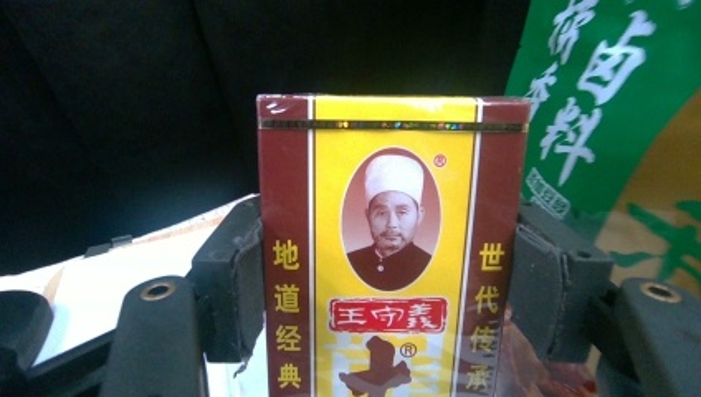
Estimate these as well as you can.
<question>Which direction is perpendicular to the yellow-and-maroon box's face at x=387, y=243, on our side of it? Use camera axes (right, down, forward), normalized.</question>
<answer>[0.00, 0.20, -0.98]</answer>
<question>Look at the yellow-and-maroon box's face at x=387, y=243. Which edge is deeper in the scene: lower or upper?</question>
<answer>lower</answer>
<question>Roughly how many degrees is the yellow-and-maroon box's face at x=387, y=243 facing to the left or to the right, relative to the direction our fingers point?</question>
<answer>0°</answer>
